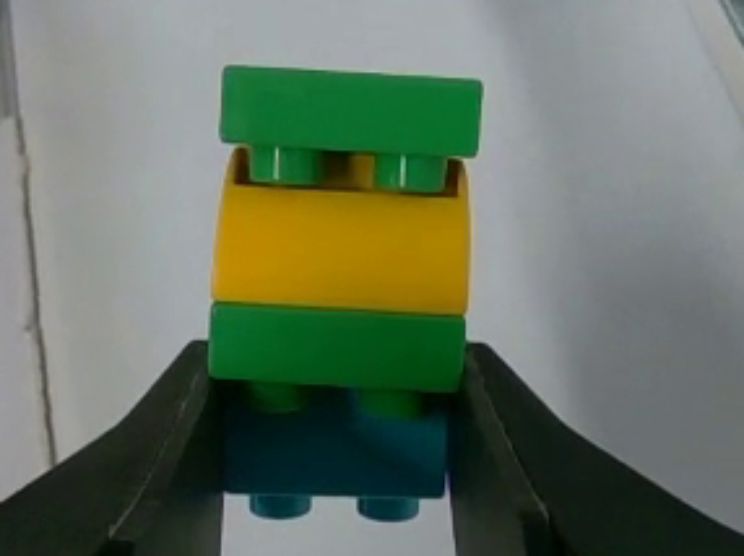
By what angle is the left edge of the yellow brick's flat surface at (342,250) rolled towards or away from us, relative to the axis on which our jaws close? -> Towards us by 1 degree.
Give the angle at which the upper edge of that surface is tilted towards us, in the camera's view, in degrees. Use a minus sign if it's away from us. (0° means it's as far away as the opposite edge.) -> -4
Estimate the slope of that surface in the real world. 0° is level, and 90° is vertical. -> 38 degrees.
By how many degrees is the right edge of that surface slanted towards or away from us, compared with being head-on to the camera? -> 0 degrees.
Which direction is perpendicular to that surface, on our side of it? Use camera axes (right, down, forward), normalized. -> x=0.04, y=-0.04, z=-1.00
